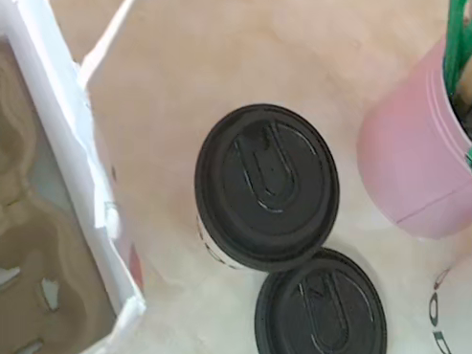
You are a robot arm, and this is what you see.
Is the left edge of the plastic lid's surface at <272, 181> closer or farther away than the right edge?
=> Closer.
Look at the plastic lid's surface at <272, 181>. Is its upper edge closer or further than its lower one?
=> Further.
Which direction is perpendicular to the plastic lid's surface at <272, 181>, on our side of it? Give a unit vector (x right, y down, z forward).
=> (0.19, -0.19, -0.96)
